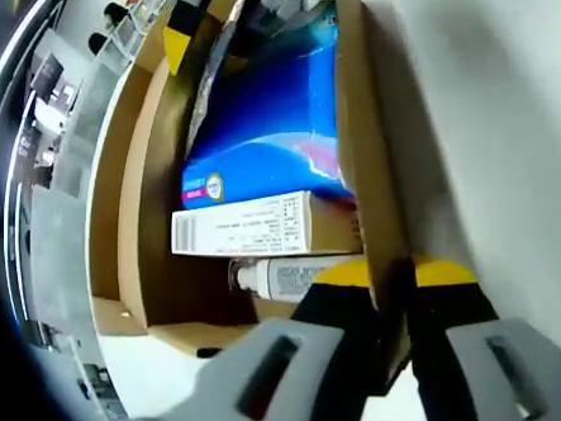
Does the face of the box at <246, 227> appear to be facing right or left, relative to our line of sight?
Left.
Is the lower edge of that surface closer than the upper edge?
Yes.
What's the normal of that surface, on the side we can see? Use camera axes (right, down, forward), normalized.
(-0.60, -0.17, -0.78)
